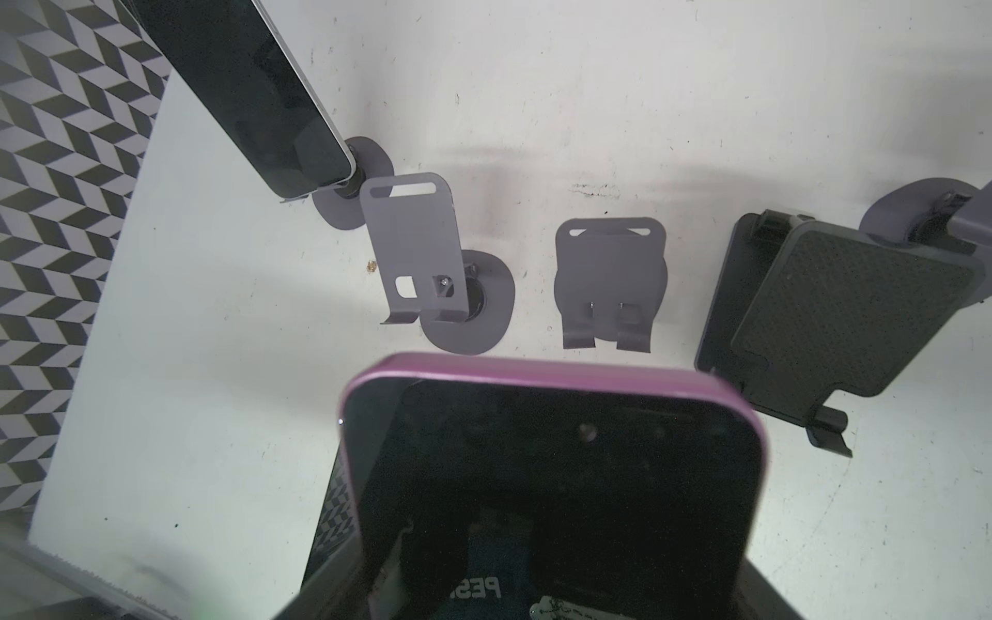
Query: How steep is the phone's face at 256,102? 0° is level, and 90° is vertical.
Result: 58°
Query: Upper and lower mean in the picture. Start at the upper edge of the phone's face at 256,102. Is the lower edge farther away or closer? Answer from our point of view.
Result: farther away
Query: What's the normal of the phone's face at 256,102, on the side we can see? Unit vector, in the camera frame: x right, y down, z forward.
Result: x=0.13, y=0.66, z=-0.74
